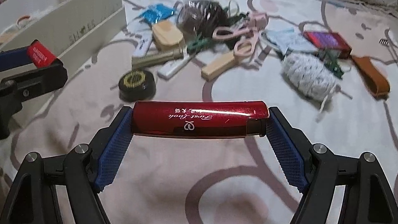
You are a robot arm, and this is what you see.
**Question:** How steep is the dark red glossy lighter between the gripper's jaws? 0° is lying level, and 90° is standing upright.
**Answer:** 1°

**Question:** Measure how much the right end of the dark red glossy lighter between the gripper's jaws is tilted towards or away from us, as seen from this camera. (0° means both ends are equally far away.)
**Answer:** 2° towards us

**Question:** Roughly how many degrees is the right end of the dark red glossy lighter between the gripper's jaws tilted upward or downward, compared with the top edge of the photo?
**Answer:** 0°

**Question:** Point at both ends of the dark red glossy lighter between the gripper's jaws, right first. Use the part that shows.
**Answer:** (269, 118) and (131, 118)

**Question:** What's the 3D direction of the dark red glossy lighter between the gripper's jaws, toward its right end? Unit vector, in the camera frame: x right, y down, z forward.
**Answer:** (1.00, 0.00, -0.03)

